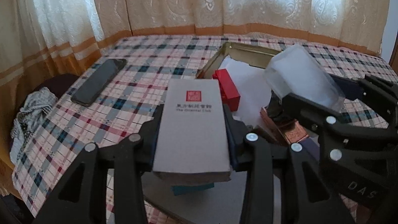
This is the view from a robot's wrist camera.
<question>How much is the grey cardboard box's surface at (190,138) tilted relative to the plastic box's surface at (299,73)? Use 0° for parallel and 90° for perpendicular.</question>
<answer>17 deg</answer>
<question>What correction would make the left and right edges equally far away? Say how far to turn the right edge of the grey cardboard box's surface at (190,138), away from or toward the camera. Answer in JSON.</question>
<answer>{"turn": "toward", "degrees": 1}</answer>
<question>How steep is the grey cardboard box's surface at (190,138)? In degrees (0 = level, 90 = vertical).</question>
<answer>7 deg</answer>
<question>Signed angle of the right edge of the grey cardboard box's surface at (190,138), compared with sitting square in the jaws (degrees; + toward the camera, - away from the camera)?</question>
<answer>-1</answer>
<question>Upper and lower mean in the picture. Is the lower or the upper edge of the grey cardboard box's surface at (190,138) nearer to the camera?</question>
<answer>Lower</answer>
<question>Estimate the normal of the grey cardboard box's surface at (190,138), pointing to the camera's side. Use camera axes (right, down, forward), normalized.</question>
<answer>(0.05, -0.60, -0.80)</answer>
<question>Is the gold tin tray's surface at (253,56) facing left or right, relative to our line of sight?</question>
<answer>Left</answer>
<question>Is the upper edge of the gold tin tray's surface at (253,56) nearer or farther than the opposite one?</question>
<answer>Nearer</answer>
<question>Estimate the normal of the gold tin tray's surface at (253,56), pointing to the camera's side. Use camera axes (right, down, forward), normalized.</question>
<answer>(-0.45, 0.63, -0.63)</answer>
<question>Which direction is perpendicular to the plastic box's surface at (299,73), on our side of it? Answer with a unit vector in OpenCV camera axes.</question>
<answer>(0.01, -0.35, -0.94)</answer>
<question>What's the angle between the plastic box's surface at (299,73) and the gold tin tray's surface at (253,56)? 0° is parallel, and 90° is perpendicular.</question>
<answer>68 deg</answer>
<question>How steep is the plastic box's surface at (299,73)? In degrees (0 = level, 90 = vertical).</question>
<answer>19 deg</answer>
